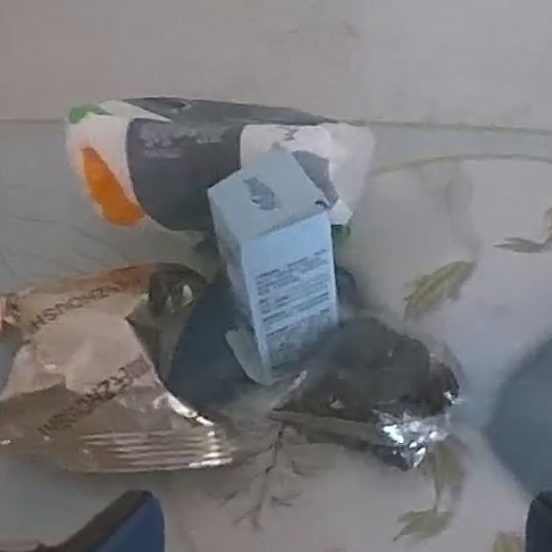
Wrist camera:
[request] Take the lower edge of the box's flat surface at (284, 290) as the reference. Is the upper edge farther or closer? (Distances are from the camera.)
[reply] Closer.
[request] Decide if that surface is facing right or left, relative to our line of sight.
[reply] Right.
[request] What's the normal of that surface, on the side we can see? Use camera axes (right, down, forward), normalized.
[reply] [0.41, 0.61, -0.68]
